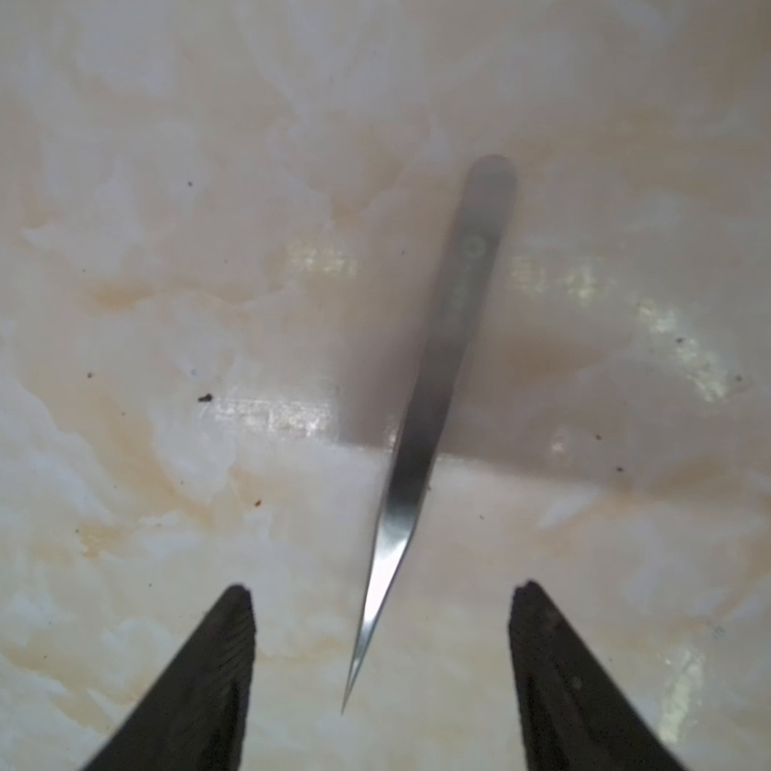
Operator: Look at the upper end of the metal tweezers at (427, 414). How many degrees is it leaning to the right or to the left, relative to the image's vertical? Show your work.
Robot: Ends: upper (499, 155); lower (344, 709)
Result: 16 degrees right.
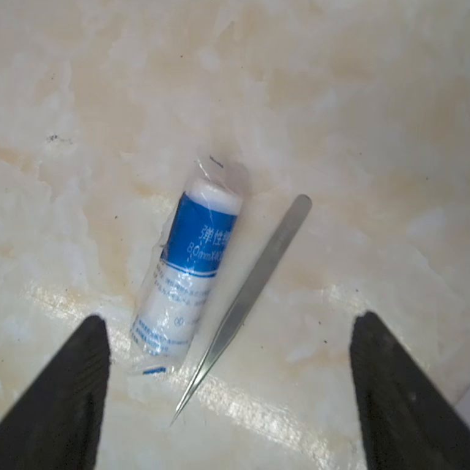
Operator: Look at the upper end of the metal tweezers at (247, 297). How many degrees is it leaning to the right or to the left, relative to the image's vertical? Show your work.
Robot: Ends: upper (307, 195); lower (175, 417)
Result: 31 degrees right.
